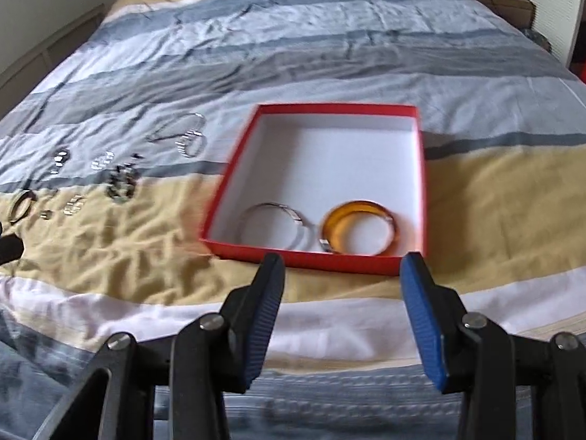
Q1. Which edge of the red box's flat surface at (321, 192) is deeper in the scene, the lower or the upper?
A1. upper

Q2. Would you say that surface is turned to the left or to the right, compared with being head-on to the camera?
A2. left

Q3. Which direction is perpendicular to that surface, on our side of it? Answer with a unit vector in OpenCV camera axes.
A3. x=-0.19, y=-0.56, z=-0.81

